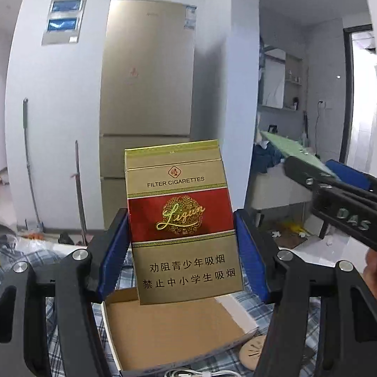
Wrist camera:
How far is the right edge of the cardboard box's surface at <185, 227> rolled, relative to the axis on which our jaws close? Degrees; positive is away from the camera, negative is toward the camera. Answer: 1
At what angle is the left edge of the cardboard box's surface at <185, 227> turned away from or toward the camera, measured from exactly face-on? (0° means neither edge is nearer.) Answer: 3 degrees toward the camera.
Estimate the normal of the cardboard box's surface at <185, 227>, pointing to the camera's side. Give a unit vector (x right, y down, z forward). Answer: (0.06, -0.29, -0.96)
